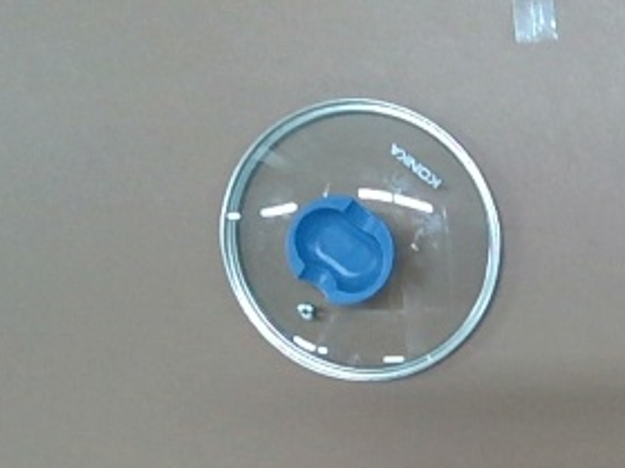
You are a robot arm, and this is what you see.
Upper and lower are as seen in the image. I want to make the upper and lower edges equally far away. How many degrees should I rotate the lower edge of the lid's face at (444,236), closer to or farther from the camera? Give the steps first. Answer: Normal (right, down, forward): (-0.30, 0.05, -0.95)
Result: turn it 3 degrees closer to the camera
